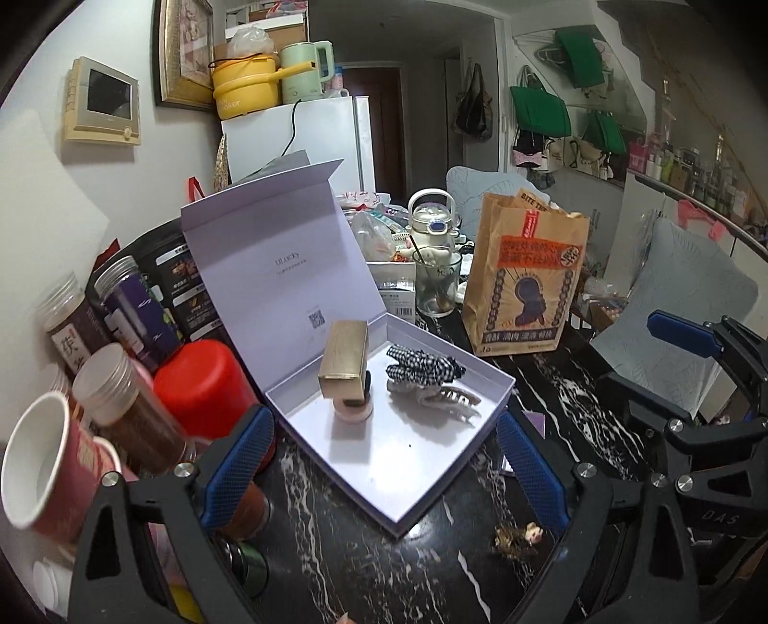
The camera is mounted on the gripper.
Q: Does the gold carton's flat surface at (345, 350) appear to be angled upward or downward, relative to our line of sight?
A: Upward.
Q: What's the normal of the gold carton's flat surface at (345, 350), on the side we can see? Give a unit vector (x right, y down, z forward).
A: [-0.02, -0.84, -0.54]
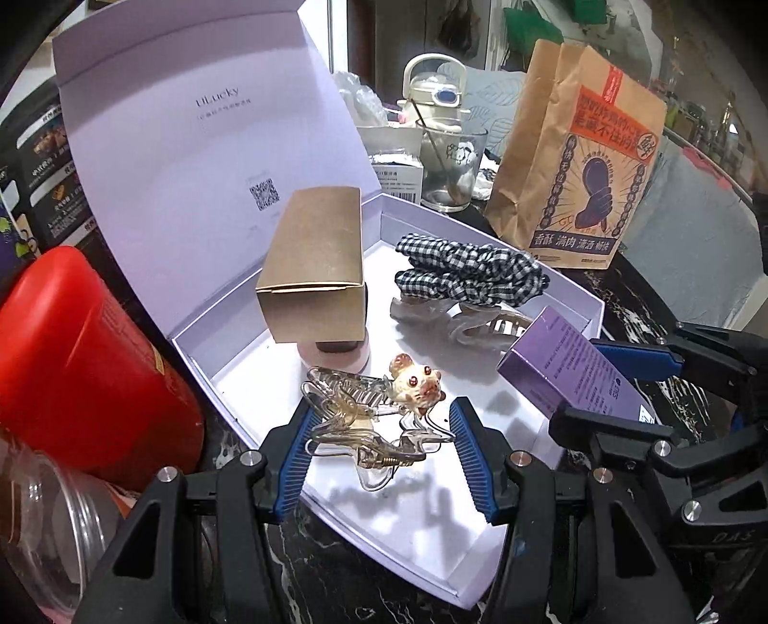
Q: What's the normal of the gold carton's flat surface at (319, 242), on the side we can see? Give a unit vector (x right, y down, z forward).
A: [0.04, -0.68, -0.73]
